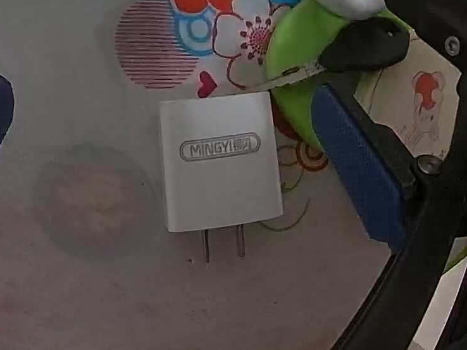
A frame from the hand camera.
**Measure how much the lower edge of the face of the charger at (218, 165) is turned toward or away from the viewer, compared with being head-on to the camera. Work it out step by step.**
Normal (right, down, forward): (0.25, 0.07, -0.96)
Result: Away by 3°.

